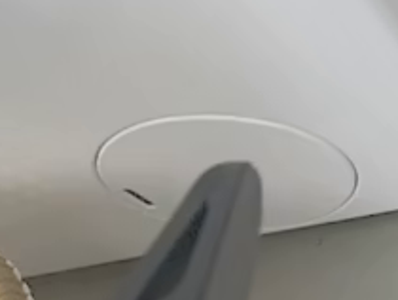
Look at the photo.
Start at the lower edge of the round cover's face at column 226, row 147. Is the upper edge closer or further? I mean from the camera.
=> closer
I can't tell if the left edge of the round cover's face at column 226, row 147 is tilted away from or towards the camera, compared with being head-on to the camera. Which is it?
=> away from the camera
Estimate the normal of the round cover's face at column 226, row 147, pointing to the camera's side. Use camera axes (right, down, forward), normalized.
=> [-0.11, 0.89, -0.44]
